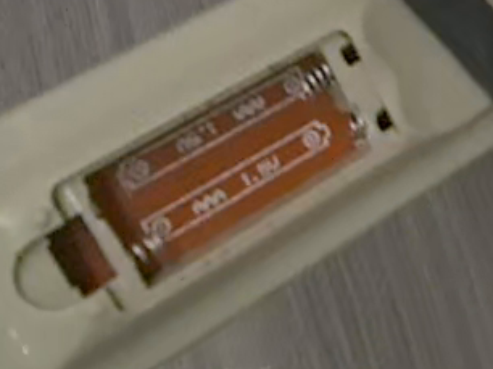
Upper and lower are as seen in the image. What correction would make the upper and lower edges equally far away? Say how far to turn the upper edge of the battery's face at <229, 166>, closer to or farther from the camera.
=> Turn it 6 deg closer to the camera.
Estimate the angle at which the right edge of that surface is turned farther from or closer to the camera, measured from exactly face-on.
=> 5 deg farther.
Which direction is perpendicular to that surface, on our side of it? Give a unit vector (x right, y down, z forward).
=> x=0.10, y=-0.10, z=-0.99
